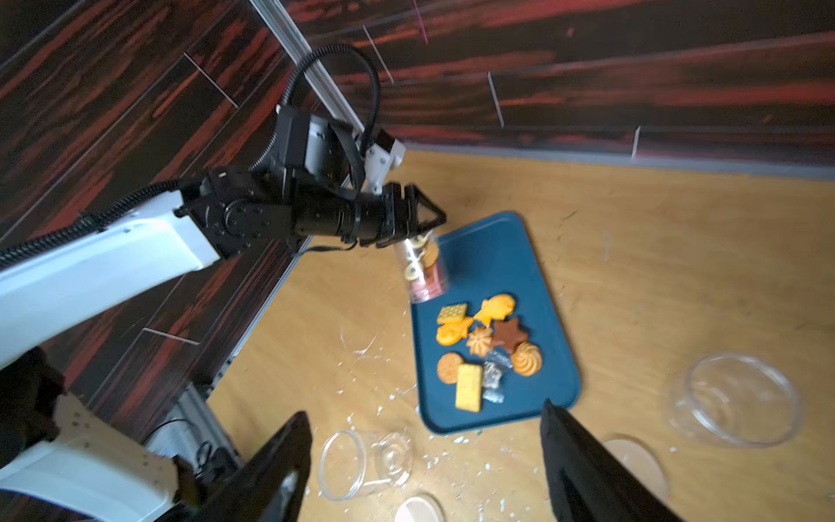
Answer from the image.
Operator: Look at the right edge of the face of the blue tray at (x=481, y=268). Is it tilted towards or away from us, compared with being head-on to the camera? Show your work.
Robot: Normal (right, down, forward): (-0.43, -0.48, -0.76)
Result: towards us
